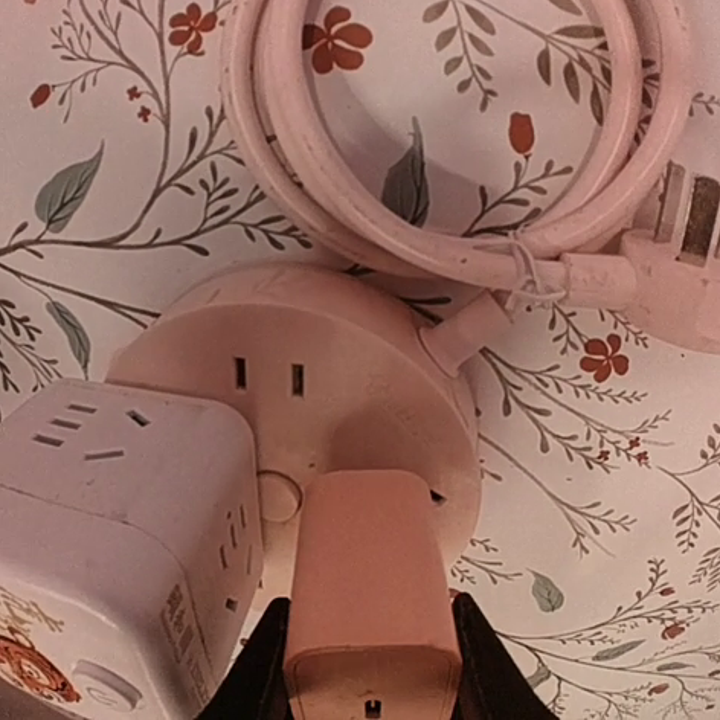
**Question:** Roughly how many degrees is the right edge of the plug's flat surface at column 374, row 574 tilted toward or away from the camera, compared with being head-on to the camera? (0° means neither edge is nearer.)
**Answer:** Away by 2 degrees.

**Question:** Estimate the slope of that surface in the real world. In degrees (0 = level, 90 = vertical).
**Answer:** 88 degrees.

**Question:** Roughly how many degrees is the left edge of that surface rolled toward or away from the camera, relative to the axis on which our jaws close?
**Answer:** Toward by 2 degrees.

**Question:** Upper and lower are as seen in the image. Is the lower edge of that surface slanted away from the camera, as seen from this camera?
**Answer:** No.

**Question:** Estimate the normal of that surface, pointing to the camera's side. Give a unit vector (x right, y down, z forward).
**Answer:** (0.01, -0.89, -0.46)

